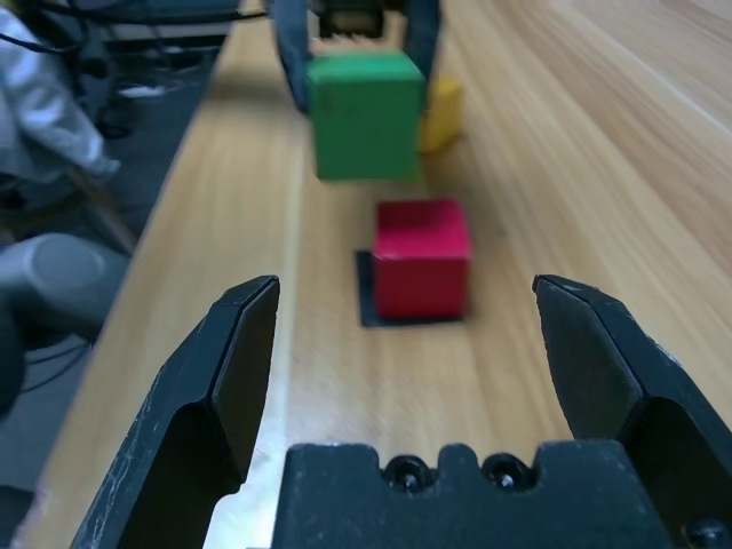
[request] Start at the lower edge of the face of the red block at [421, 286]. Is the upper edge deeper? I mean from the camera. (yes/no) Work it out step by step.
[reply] Normal (right, down, forward): (-0.02, 0.65, -0.76)
Result: no
